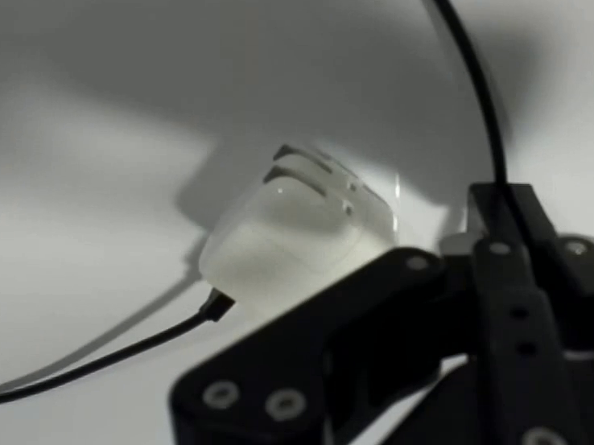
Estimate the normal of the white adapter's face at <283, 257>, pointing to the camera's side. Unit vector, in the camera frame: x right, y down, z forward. x=-0.18, y=0.55, z=-0.82
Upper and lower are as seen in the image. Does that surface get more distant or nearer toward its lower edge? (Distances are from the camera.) More distant.
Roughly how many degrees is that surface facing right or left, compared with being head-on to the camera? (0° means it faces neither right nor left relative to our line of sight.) 14° left.
